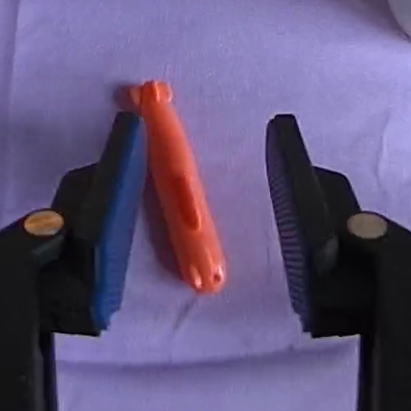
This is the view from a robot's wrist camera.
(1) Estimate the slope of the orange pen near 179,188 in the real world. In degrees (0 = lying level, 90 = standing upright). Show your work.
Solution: Ends: lower 210,293; upper 151,80
Axis, upper to lower (right, down, forward): (0.27, 0.96, -0.06)
Up: (0.21, -0.04, -0.98)
Result: 4 deg
